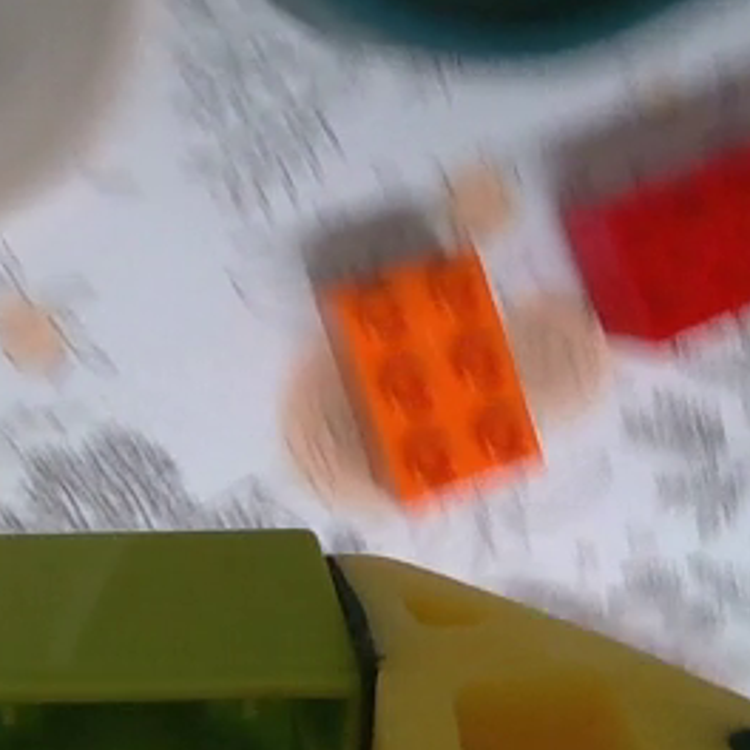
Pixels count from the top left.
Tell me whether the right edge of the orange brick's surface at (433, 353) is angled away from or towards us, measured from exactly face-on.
Away

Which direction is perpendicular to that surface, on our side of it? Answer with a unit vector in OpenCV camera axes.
[0.30, 0.14, -0.94]

